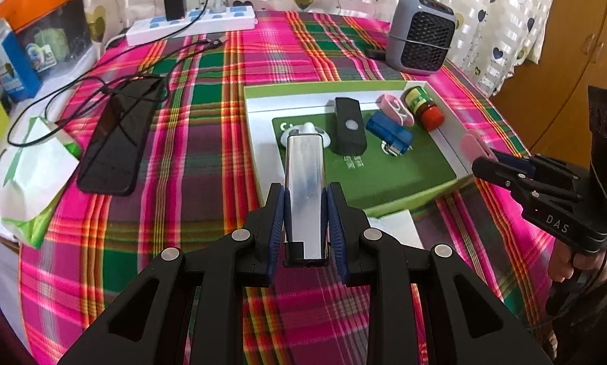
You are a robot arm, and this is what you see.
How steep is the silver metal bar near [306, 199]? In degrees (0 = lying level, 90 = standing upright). 8°
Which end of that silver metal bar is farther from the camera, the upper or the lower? upper
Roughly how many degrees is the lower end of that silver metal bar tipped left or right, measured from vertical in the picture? 2° right
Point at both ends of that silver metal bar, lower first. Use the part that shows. [309, 264] and [304, 133]
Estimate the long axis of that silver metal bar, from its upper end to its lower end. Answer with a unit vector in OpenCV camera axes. [0.03, 0.93, -0.37]
